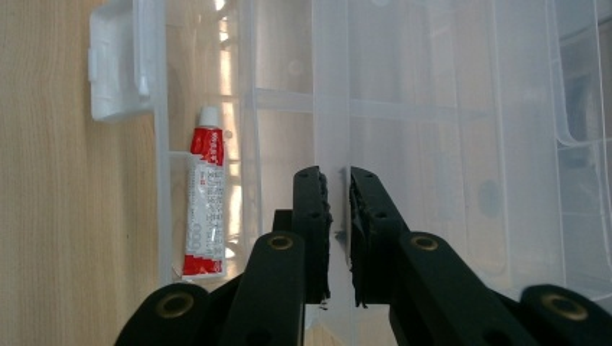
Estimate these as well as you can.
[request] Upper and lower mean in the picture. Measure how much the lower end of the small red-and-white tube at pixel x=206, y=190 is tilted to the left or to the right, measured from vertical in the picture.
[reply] To the left by 1°.
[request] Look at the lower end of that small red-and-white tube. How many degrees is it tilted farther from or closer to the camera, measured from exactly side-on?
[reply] Farther from the camera by 4°.
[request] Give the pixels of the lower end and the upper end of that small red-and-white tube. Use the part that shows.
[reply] x=204, y=276 and x=208, y=106
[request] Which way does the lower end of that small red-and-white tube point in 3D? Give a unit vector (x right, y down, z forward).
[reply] [-0.02, 1.00, 0.00]
